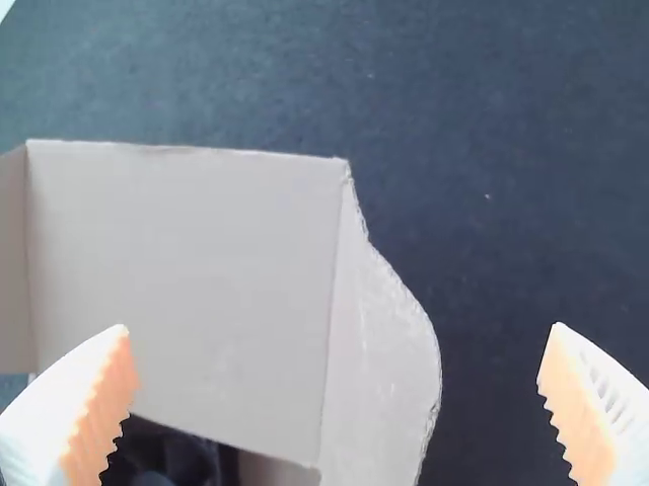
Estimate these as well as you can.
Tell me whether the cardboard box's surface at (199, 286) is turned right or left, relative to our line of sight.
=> Left.
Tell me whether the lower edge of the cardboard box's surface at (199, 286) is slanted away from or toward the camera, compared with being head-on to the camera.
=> Away from the camera.
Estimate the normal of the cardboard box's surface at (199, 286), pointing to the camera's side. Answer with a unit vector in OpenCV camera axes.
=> [-0.30, 0.16, -0.94]
